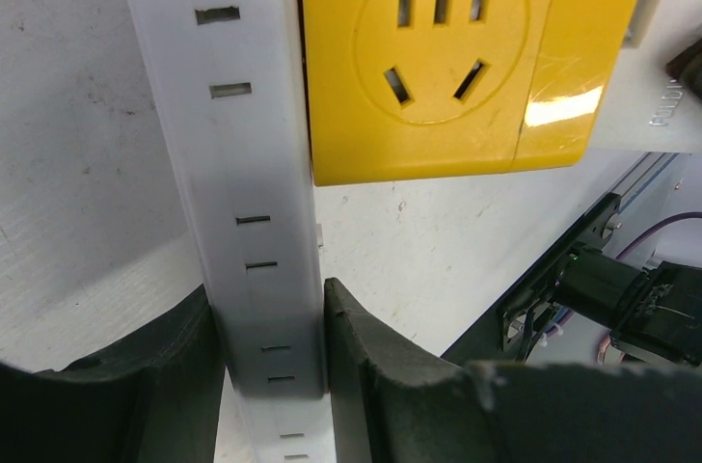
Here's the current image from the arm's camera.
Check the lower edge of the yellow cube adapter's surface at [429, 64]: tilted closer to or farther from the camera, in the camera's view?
Farther
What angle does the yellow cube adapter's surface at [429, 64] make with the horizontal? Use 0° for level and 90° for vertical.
37 degrees
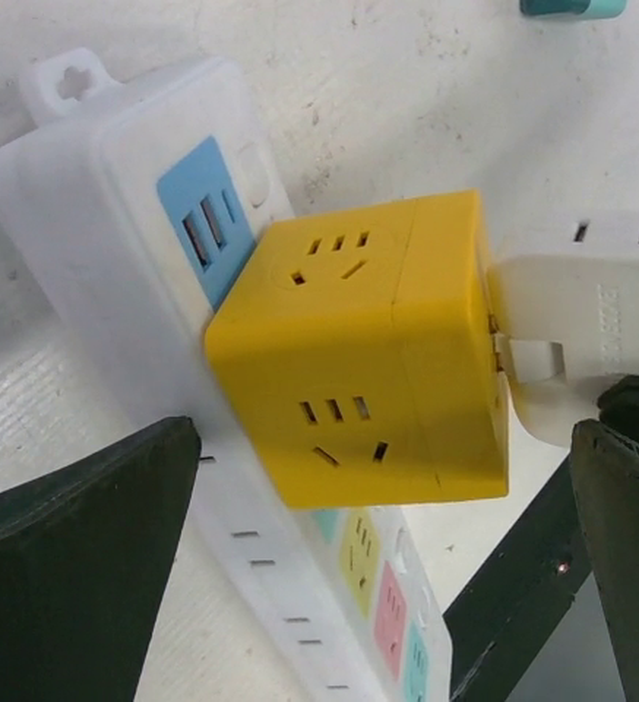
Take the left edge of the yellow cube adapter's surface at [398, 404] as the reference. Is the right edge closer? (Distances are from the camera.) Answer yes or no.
Yes
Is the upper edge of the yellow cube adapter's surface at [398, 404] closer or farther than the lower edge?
Closer
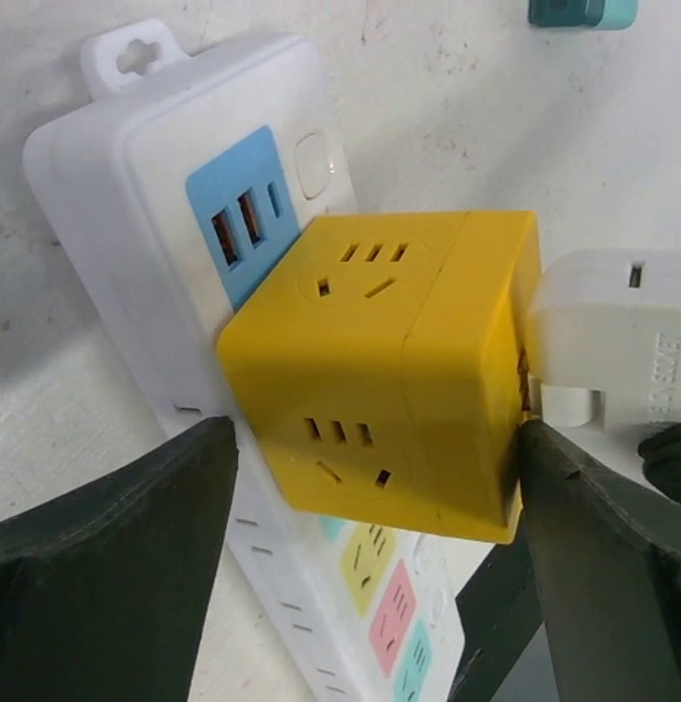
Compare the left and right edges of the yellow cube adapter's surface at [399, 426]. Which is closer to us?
Right
